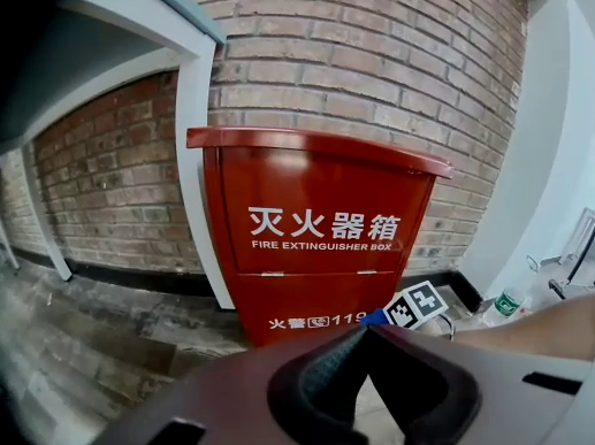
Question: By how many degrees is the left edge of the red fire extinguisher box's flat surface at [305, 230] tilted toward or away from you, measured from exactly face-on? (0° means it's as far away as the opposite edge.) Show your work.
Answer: Normal (right, down, forward): [-0.08, 0.43, -0.90]
Result: 3 degrees away

